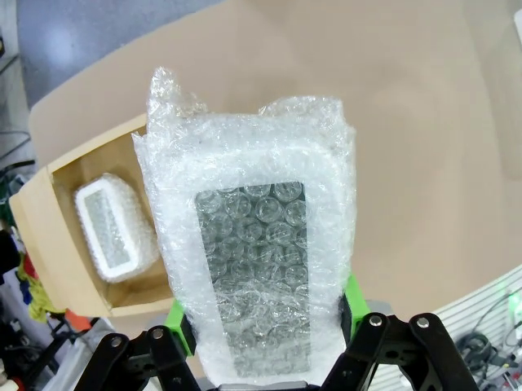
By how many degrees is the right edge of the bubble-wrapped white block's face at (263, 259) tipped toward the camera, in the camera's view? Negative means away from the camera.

-3

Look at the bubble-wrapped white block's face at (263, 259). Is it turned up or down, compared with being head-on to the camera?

down

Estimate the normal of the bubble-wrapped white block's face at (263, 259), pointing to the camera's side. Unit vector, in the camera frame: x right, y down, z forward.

[0.04, 0.33, -0.94]

